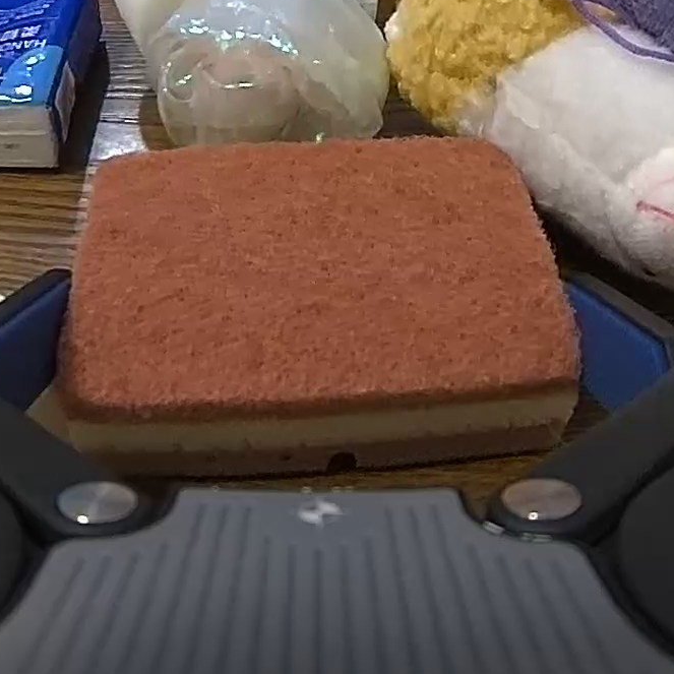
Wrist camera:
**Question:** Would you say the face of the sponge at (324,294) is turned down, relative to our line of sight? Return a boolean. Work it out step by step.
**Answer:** Normal (right, down, forward): (0.03, -0.54, -0.84)
Result: False

